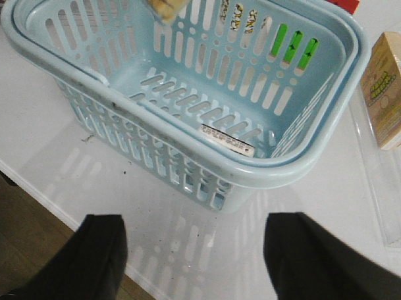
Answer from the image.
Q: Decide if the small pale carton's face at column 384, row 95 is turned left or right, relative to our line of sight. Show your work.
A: Normal (right, down, forward): x=-0.99, y=-0.08, z=-0.11
Result: Left.
